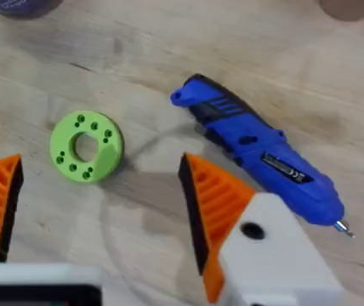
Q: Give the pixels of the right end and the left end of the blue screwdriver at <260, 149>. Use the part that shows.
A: <354, 236> and <185, 80>
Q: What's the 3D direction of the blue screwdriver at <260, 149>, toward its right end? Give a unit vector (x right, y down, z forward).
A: x=0.69, y=0.72, z=-0.03
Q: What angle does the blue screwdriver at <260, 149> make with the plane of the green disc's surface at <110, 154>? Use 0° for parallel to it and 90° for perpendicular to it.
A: 4°
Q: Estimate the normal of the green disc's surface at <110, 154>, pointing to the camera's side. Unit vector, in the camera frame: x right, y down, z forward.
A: x=0.04, y=0.03, z=-1.00
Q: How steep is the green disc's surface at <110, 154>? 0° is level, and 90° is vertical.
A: 0°
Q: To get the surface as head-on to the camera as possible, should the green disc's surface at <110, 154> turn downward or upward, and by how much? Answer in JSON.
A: {"turn": "up", "degrees": 2}
